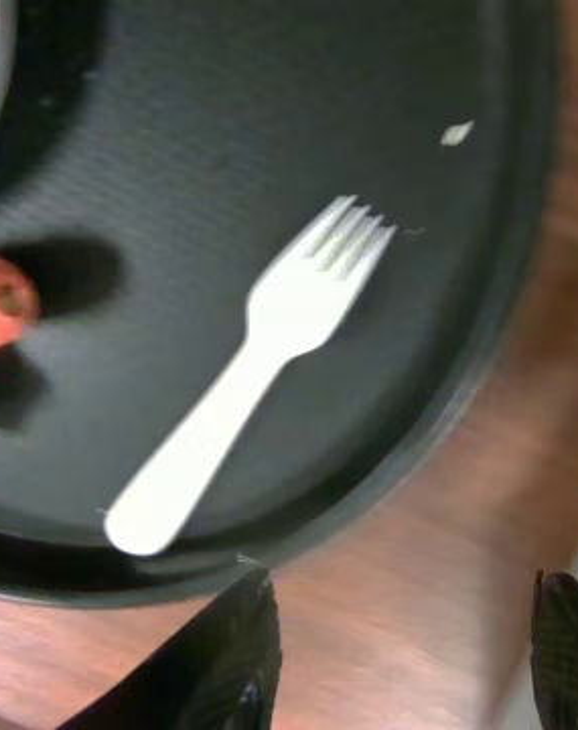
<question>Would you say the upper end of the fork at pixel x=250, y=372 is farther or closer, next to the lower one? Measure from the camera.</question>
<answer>closer</answer>
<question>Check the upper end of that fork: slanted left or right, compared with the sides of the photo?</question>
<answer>right</answer>
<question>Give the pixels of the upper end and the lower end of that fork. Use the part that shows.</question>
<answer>x=368, y=207 and x=123, y=551</answer>
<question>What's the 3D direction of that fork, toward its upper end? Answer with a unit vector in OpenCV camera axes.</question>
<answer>x=0.53, y=-0.73, z=-0.44</answer>
